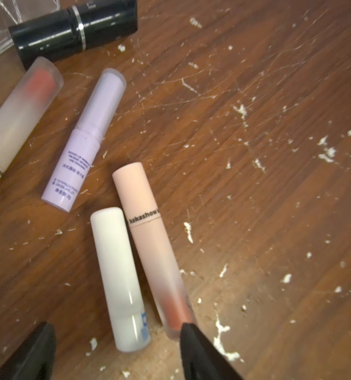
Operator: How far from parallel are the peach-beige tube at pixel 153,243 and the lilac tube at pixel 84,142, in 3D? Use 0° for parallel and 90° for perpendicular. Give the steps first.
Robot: Ends: upper 126,165; lower 185,336
Axis, lower to upper (right, down, forward): x=-0.35, y=-0.94, z=0.01
Other ends: upper 116,70; lower 56,207
Other axis, lower to upper: x=0.32, y=-0.89, z=0.31
Result: 43°.
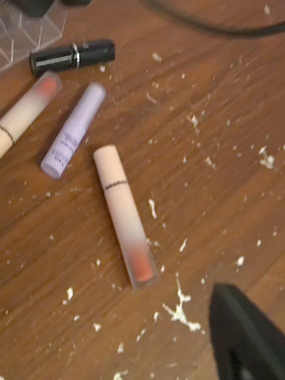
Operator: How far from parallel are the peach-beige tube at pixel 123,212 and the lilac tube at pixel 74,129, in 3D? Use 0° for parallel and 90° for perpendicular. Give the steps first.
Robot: Ends: upper 104,146; lower 145,285
Axis, lower to upper (right, down, forward): x=-0.31, y=-0.94, z=0.14
Other ends: upper 99,84; lower 48,175
Other axis, lower to upper: x=0.37, y=-0.82, z=0.43
Result: 44°.
